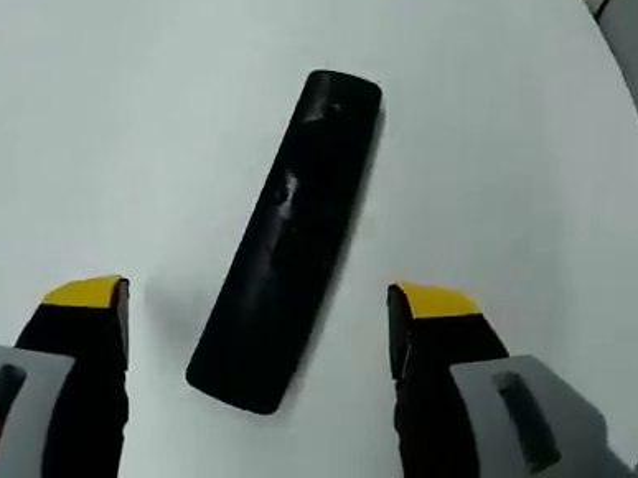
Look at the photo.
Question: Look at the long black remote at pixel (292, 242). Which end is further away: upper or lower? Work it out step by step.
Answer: Ends: lower (226, 403); upper (346, 74)
Axis, upper to lower (right, down, forward): (-0.30, 0.94, -0.19)
Result: upper

